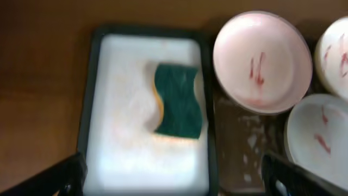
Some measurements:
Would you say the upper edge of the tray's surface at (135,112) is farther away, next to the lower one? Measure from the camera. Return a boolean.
true
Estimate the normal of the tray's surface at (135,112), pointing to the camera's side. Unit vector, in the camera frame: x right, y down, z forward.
x=0.13, y=-0.30, z=-0.95
